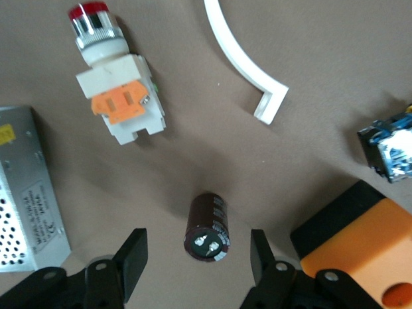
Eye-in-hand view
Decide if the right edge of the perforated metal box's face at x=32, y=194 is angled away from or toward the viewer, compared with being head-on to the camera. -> Away
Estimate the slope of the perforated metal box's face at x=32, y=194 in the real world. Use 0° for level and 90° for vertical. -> 89°
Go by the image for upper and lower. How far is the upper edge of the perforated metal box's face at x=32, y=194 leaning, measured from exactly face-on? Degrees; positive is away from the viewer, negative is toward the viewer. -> 1
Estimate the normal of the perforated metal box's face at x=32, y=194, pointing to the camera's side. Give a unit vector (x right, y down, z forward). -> x=1.00, y=-0.06, z=-0.07
